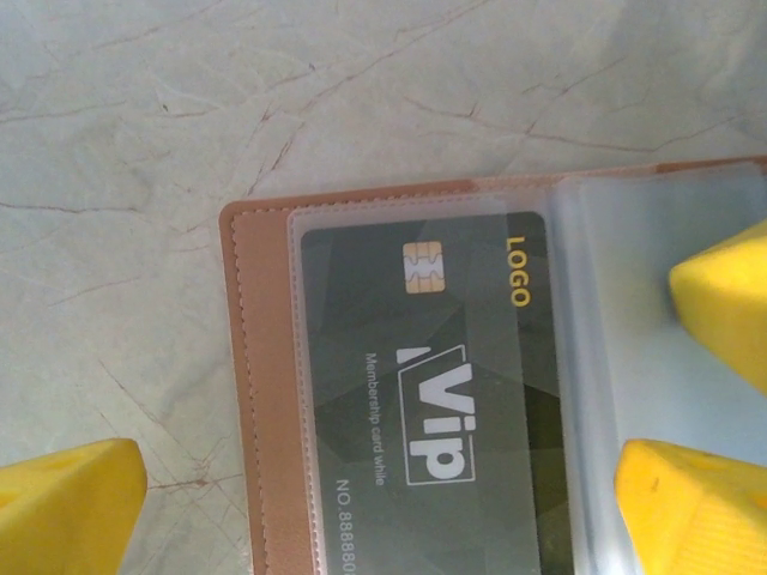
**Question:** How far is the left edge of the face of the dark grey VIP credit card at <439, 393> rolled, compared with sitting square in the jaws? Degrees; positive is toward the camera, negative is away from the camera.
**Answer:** -4

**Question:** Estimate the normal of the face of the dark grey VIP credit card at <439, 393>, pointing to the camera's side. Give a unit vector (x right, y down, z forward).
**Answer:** (-0.05, -0.02, -1.00)

